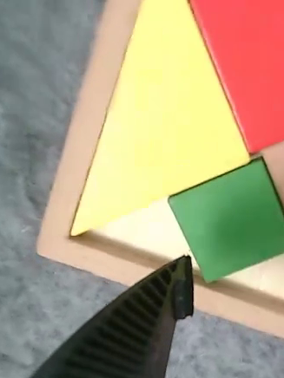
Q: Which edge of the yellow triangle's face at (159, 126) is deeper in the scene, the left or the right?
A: The left edge.
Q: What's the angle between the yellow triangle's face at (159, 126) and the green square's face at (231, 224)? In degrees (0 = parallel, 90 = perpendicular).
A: 1°.
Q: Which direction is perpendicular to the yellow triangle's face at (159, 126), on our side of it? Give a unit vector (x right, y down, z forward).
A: [-0.19, 0.23, -0.95]
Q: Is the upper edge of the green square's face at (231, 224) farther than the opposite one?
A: Nope.
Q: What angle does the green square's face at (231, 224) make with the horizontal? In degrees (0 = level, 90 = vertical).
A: 1°.
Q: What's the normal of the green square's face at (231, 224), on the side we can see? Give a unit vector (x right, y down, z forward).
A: [-0.19, 0.25, -0.95]
